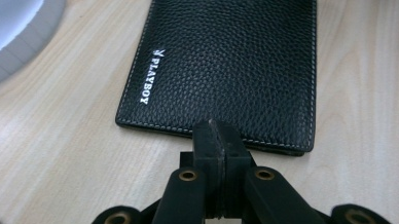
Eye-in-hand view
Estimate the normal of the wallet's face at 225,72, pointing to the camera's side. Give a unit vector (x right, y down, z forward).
(-0.03, -0.39, -0.92)
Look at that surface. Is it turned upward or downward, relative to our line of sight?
Up
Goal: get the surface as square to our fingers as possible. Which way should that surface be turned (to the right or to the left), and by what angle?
Turn it right by 3 degrees
